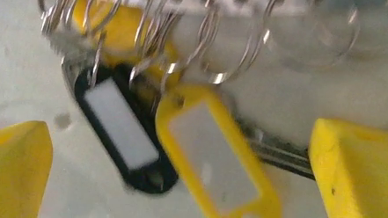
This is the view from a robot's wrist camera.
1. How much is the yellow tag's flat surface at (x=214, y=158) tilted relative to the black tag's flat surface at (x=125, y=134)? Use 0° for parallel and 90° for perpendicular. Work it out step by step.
Normal (right, down, forward): x=-0.25, y=0.34, z=-0.91
Other normal: x=-0.27, y=0.35, z=-0.90
Result: 1°
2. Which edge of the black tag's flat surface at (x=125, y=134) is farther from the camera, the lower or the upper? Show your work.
Normal (right, down, forward): x=-0.27, y=0.35, z=-0.90
Result: the lower edge
